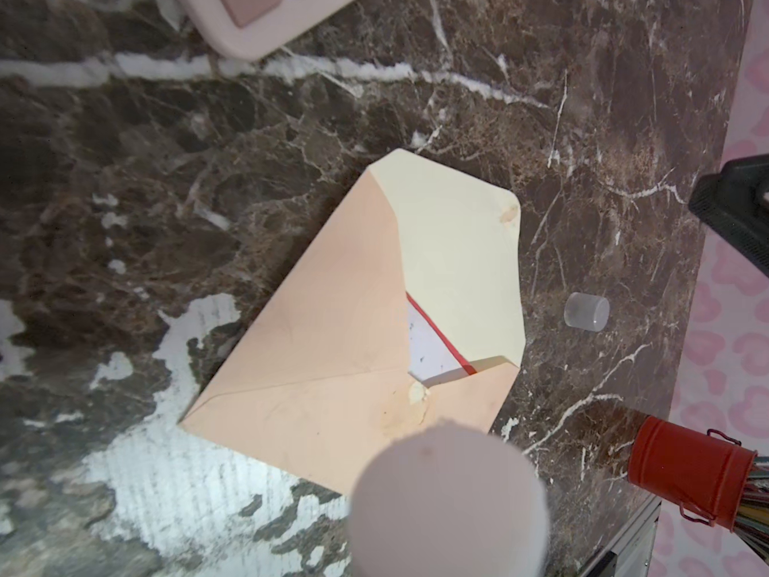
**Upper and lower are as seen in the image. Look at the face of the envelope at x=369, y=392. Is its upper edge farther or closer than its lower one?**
closer

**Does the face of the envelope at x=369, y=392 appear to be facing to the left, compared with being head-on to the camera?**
nope

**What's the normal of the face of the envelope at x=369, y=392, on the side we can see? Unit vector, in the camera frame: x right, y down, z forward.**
x=0.59, y=0.14, z=-0.79

